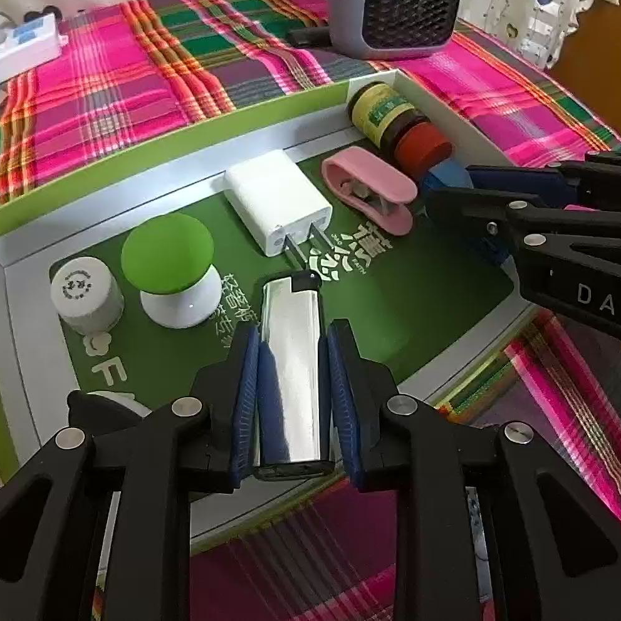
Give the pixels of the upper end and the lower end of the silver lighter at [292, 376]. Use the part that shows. [288, 271] and [295, 480]
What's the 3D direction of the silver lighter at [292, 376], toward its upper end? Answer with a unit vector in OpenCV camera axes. (-0.06, -0.80, 0.59)
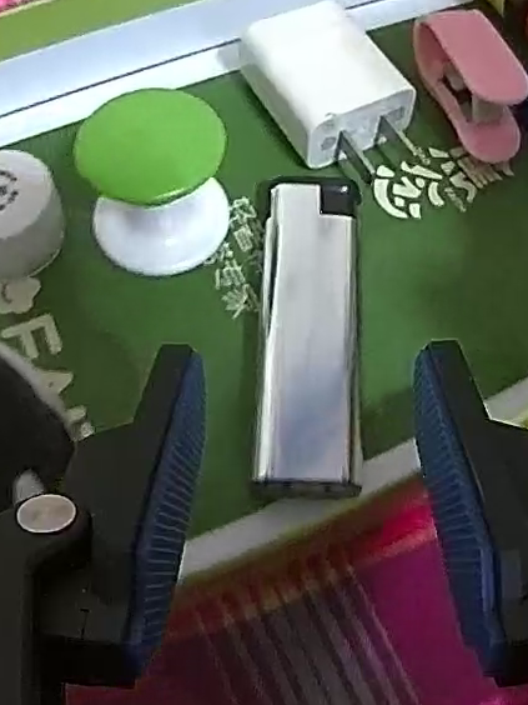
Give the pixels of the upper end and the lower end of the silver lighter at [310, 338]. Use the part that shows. [316, 178] and [304, 498]
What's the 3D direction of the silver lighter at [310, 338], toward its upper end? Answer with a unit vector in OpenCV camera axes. (0.06, -0.90, 0.43)
